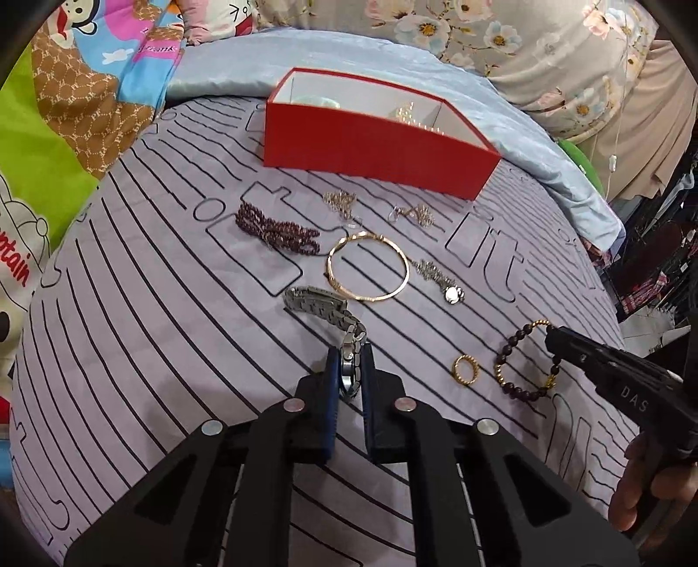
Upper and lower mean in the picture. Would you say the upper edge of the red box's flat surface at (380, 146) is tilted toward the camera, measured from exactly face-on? Yes.
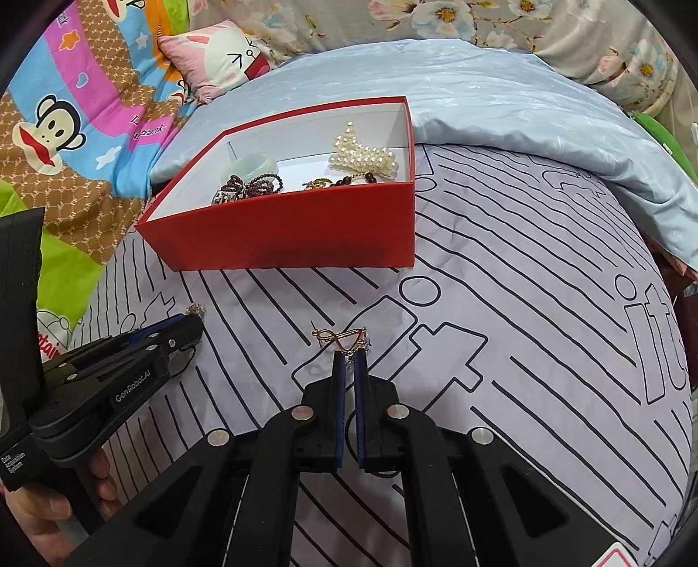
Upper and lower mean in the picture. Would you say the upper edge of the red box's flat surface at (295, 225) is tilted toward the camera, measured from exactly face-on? Yes.
